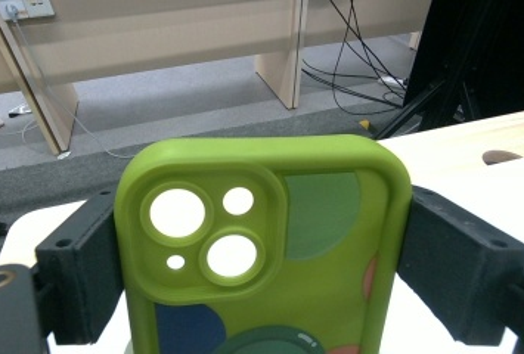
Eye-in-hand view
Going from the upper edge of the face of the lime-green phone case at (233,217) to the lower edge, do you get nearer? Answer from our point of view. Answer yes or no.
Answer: no
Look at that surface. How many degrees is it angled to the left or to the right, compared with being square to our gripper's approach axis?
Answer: right by 6°
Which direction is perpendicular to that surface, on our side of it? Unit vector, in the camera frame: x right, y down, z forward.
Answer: [0.18, 0.29, -0.94]
